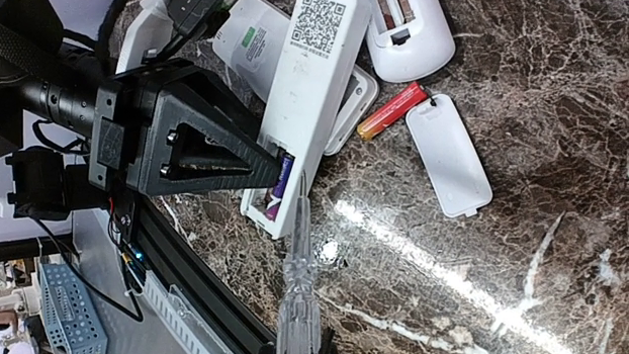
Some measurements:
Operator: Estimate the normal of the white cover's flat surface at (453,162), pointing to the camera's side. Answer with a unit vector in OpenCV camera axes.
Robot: (-0.60, 0.10, -0.79)
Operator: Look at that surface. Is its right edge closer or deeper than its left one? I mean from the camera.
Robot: closer
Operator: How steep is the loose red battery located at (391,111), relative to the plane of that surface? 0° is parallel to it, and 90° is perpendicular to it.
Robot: 3 degrees
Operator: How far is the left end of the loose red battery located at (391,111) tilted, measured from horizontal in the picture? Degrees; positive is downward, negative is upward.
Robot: 38
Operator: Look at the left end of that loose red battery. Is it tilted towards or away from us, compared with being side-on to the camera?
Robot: away
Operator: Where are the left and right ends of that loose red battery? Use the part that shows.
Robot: (359,135) and (422,87)
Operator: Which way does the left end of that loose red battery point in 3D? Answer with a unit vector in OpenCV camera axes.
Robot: (-0.68, 0.51, 0.53)
